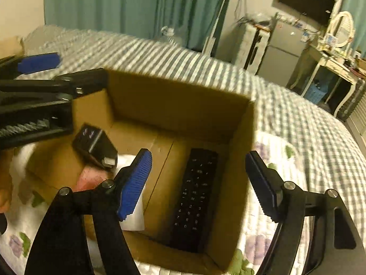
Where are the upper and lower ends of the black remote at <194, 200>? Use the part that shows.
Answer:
<204, 149> and <183, 250>
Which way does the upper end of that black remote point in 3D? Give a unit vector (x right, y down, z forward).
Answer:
x=0.24, y=-0.80, z=0.55
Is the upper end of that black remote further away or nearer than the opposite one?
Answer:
further away
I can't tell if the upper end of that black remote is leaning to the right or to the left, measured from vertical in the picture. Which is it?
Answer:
right
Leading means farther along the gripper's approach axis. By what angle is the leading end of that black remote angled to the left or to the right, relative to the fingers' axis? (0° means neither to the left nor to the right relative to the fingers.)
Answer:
12° right
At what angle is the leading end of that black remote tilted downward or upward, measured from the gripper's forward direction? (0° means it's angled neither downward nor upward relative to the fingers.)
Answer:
30° up
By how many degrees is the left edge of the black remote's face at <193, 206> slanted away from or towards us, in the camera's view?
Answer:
3° towards
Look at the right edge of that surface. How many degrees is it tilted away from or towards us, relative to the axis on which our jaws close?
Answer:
5° away
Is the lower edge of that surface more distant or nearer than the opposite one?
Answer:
nearer
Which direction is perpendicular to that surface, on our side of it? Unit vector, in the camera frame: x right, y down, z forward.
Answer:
x=0.01, y=-0.57, z=-0.82
